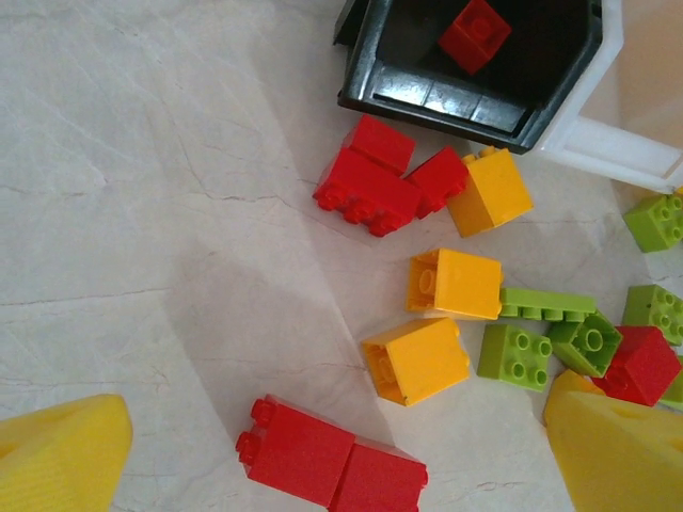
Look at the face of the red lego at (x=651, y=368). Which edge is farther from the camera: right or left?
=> The right edge.
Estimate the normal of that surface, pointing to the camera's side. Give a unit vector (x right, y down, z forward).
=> [0.31, -0.17, -0.94]
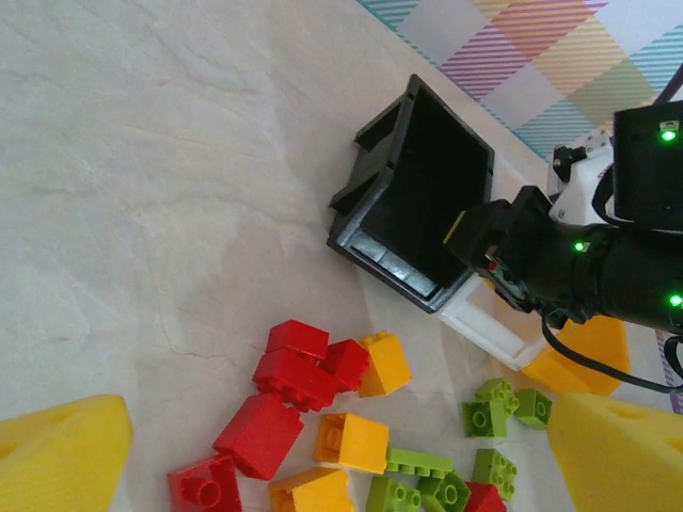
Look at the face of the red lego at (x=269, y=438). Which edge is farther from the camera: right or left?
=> The right edge.
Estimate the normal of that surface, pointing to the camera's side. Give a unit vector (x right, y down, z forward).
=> [0.59, -0.28, -0.76]
